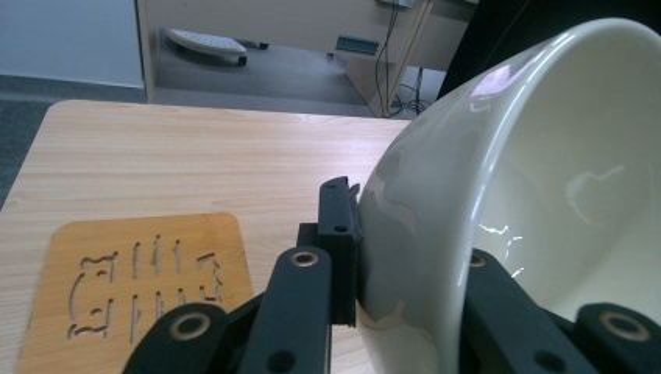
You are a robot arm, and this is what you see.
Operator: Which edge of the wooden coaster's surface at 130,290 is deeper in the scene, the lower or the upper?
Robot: upper
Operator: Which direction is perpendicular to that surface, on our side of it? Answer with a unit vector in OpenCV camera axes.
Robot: [0.26, -0.73, -0.63]
